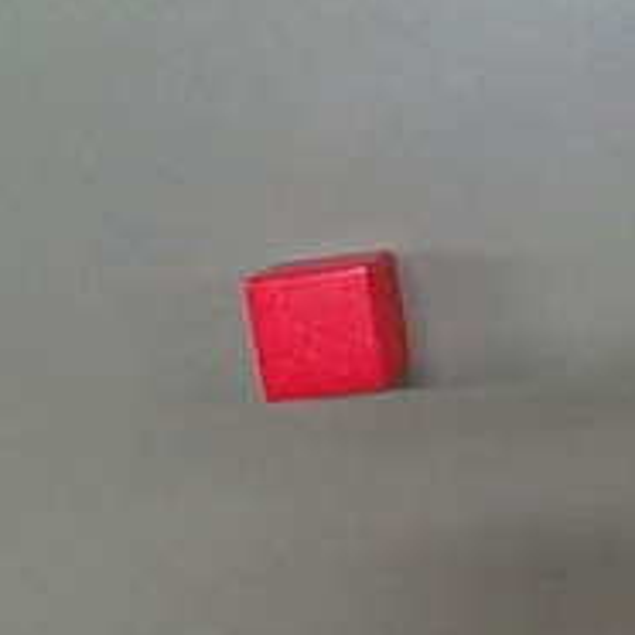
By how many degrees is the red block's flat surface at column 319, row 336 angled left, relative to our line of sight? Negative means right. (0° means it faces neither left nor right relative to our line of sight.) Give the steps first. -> Normal (right, down, forward): (-0.26, 0.14, -0.96)
Result: 15
